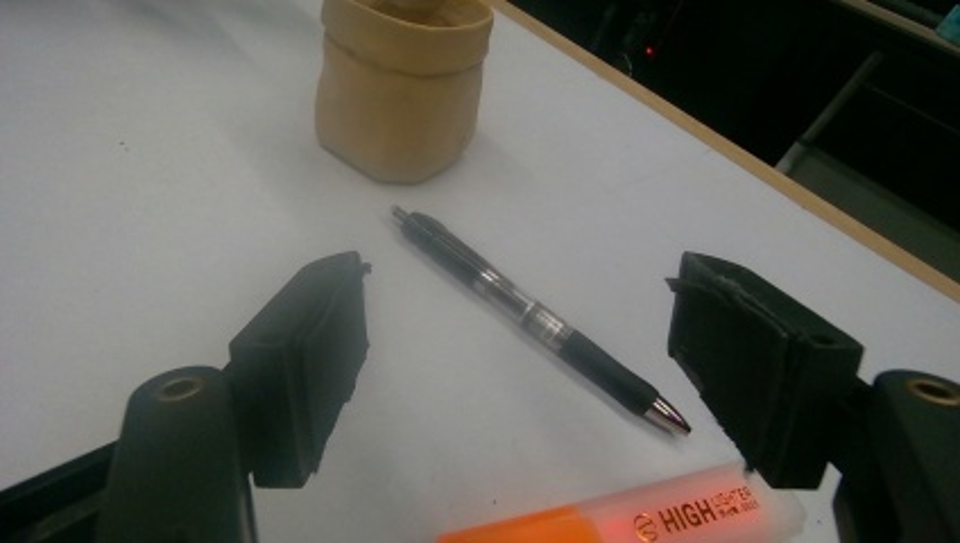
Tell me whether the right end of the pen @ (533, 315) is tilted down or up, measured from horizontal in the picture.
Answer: down
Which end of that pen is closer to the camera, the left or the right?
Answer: the right end
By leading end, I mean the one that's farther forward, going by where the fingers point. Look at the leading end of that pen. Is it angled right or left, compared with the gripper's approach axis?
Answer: left
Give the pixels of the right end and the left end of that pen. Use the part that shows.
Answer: (686, 434) and (393, 208)
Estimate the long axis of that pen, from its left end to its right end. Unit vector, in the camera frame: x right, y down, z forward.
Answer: [0.75, 0.58, -0.33]
